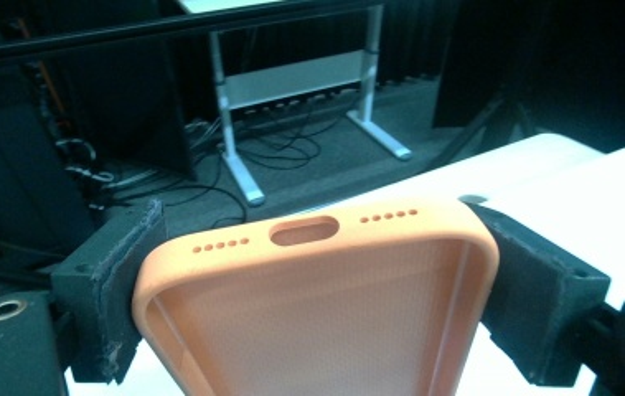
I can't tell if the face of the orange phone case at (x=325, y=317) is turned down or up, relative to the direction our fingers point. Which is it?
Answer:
down
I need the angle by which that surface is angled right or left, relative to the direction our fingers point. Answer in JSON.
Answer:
{"direction": "right", "degrees": 4}
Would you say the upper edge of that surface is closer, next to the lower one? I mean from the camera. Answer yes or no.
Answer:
yes
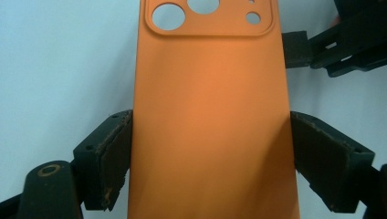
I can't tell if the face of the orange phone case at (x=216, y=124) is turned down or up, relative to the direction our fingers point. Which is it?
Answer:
up
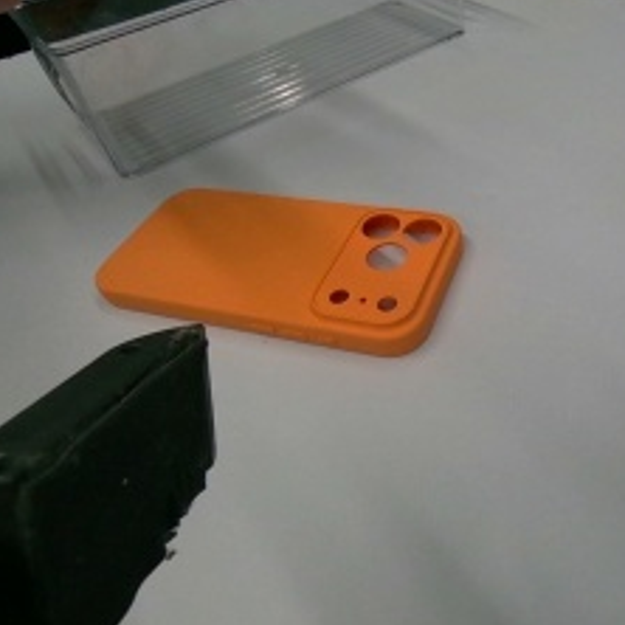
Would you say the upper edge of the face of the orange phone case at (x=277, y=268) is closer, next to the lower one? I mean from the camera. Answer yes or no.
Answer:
no
